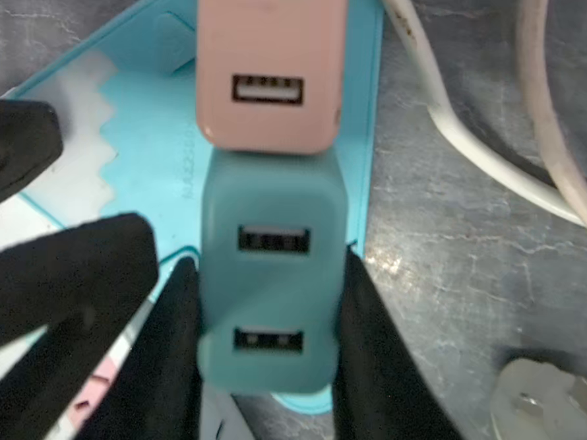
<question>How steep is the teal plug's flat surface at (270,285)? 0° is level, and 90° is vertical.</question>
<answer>12°.</answer>
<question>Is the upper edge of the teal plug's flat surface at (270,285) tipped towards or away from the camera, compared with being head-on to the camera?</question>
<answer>Towards.</answer>
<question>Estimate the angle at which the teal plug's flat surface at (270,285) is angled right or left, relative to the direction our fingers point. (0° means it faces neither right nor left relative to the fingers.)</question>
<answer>Left by 4°.</answer>
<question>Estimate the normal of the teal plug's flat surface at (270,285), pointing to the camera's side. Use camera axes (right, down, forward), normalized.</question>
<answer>(0.01, 0.42, -0.91)</answer>
